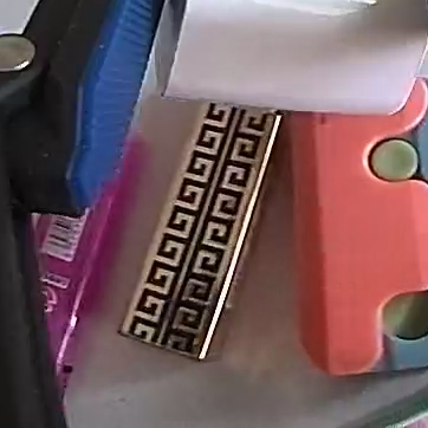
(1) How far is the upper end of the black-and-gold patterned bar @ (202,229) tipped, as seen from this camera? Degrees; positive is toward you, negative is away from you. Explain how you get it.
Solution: Ends: upper (238,103); lower (166,352)
Axis, lower to upper (right, down, forward): x=0.26, y=-0.96, z=0.13
Result: -6
